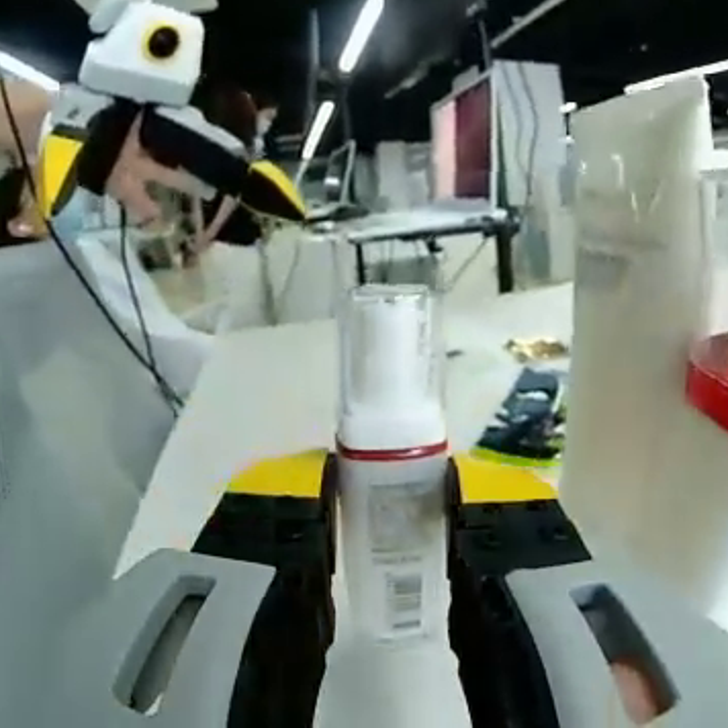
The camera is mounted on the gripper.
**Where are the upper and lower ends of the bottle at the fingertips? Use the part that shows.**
(x=386, y=287) and (x=400, y=640)

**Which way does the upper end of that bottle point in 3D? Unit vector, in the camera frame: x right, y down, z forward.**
[-0.04, -0.97, -0.23]

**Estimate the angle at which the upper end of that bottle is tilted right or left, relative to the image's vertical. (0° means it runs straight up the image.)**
2° left

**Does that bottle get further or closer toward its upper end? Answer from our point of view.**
closer

